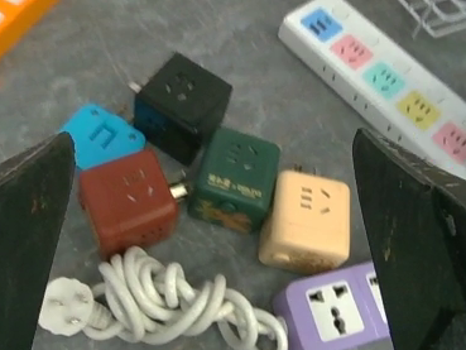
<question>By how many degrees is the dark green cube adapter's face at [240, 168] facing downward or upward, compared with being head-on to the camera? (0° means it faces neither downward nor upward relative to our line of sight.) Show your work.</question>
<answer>Normal (right, down, forward): x=0.18, y=-0.41, z=-0.89
Result: 26° up</answer>
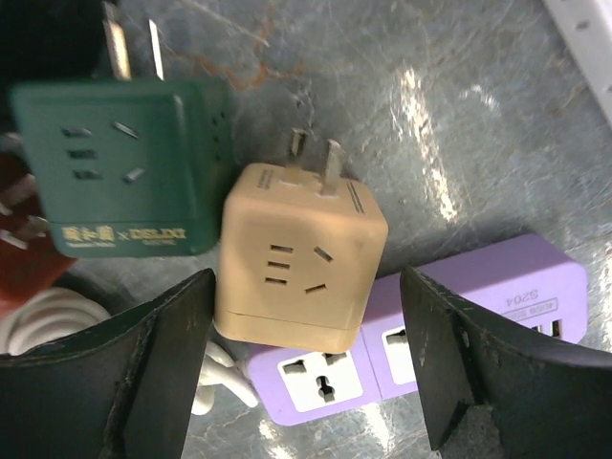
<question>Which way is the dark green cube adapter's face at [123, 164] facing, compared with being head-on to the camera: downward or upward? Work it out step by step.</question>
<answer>Normal (right, down, forward): x=0.02, y=0.38, z=-0.92
Result: down</answer>
